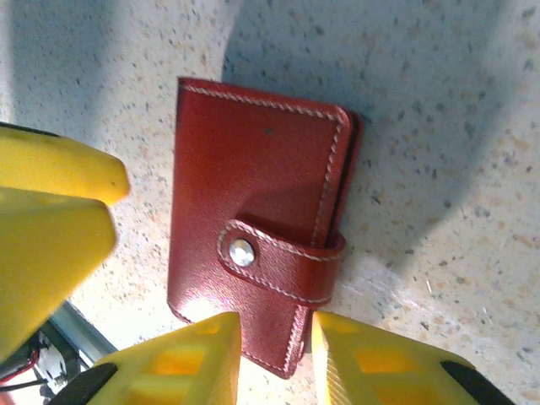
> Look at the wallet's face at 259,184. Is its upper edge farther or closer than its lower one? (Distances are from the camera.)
closer
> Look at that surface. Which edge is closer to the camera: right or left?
the right edge
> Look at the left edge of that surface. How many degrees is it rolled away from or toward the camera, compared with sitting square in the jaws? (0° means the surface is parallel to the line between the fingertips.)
31 deg away from the camera
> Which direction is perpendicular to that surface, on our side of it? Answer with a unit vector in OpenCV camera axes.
[-0.52, 0.24, -0.82]
